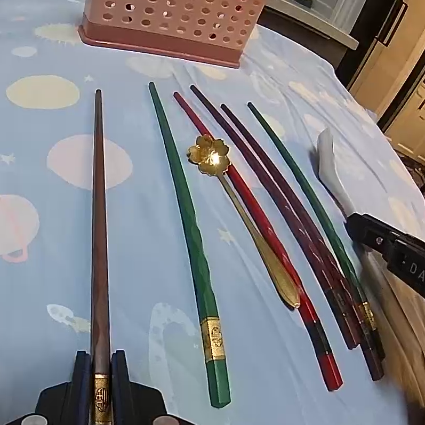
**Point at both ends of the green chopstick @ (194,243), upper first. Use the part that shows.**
(150,82) and (220,407)

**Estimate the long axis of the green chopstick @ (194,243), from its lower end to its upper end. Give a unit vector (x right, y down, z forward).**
x=-0.22, y=-0.78, z=0.59

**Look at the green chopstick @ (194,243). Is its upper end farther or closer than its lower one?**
Farther

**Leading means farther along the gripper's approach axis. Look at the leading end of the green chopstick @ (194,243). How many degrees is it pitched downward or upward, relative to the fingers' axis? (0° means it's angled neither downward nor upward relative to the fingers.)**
47° upward

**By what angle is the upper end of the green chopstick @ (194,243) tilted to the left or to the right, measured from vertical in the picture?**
12° to the left

